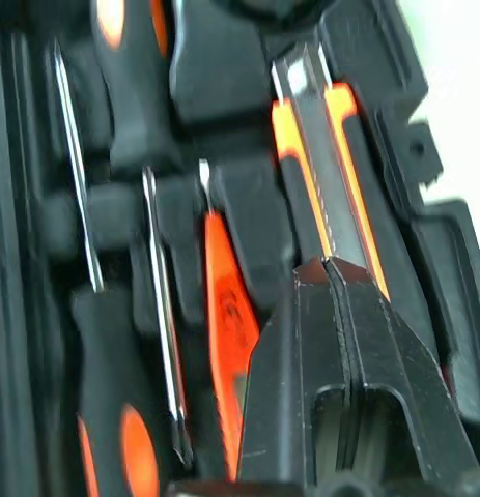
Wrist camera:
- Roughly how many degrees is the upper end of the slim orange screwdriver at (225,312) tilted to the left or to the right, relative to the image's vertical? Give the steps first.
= Ends: upper (214,160); lower (237,479)
Result: to the left by 4°
